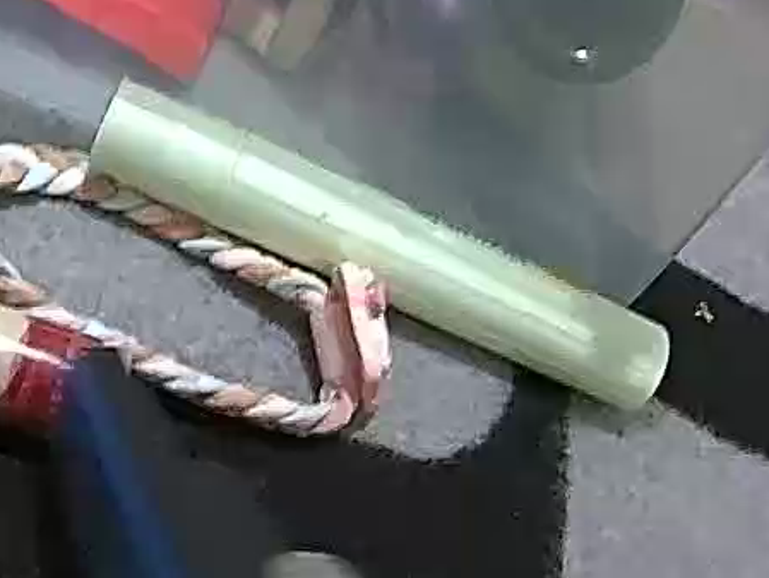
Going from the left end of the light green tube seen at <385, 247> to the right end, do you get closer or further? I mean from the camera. Further.
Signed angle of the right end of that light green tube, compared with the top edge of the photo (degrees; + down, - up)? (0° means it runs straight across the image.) 26
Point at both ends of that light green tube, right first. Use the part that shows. <658, 383> and <104, 115>
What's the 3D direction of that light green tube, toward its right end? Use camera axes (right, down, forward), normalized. (0.88, 0.41, 0.26)
